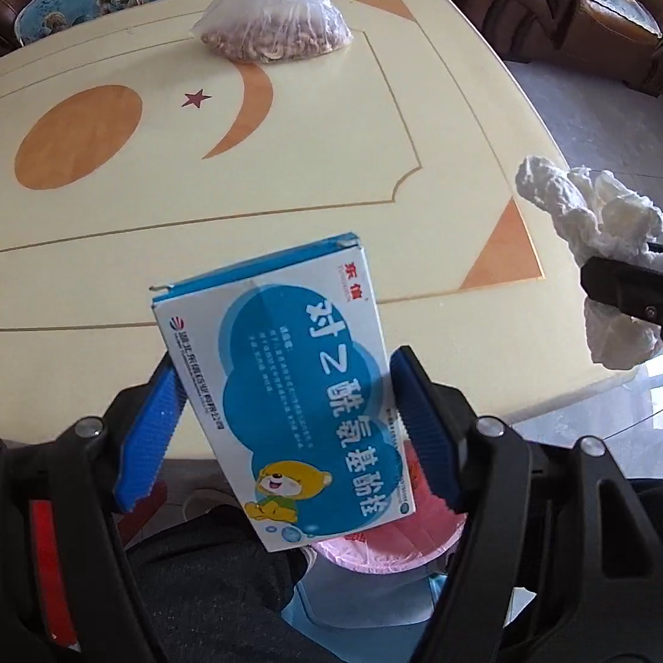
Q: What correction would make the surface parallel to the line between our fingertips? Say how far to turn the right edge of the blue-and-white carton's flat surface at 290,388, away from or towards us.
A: Turn it 2° towards us.
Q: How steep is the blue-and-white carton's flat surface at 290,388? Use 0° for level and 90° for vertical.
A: 34°.
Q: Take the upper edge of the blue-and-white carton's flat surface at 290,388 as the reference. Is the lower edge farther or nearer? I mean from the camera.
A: Farther.
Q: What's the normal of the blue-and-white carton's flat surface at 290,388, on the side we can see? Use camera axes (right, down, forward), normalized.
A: (0.14, 0.33, -0.94)
